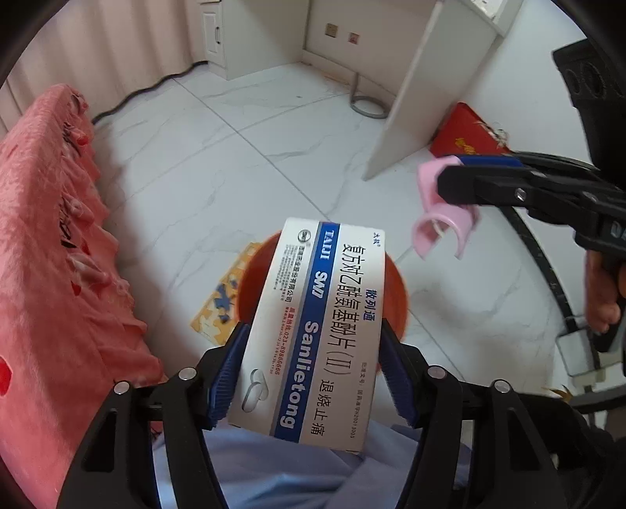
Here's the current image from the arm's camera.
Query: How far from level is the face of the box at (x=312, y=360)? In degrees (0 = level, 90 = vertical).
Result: 14 degrees
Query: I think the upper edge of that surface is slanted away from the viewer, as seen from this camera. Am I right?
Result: Yes
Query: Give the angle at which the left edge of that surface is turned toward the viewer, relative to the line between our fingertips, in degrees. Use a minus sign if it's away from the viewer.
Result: -2
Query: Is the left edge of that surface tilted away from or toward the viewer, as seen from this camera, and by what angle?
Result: 1 degree away from the viewer
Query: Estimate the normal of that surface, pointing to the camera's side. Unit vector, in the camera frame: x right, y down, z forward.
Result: x=-0.01, y=-0.59, z=-0.81
